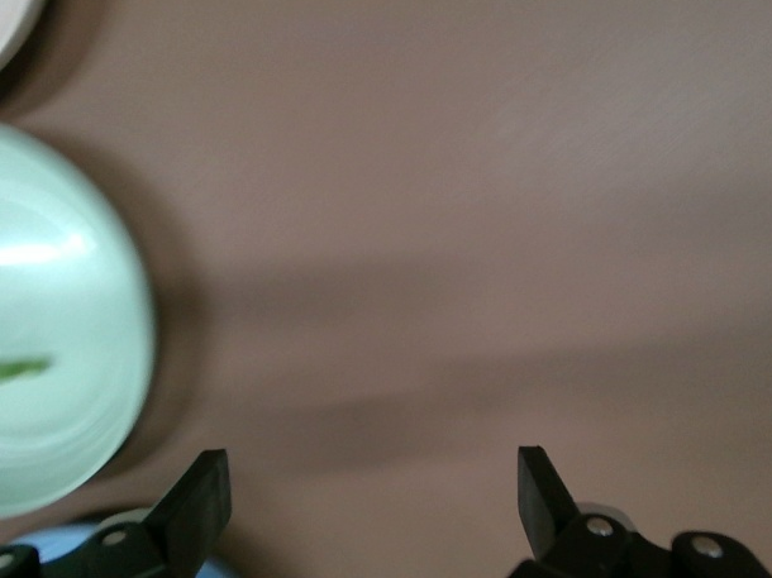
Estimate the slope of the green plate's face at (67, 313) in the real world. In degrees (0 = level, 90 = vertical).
3°
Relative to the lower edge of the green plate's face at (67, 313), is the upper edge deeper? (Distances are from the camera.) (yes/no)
no
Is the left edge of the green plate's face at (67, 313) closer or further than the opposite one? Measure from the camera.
further
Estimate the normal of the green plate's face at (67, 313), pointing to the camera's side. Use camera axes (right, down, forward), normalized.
[-0.14, 0.16, -0.98]
